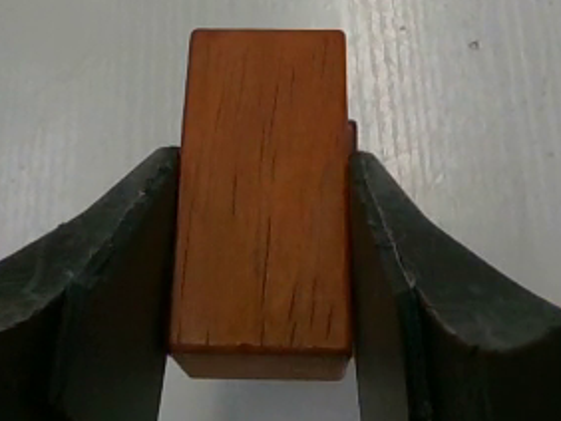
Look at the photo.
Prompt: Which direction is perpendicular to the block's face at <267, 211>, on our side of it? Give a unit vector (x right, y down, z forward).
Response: (-0.03, -0.32, -0.95)

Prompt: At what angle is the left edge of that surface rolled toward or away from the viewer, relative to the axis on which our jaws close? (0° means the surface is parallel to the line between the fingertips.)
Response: 0 degrees

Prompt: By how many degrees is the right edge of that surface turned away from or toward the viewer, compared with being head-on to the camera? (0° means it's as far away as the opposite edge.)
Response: 3 degrees toward

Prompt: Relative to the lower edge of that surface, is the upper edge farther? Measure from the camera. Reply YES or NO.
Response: YES

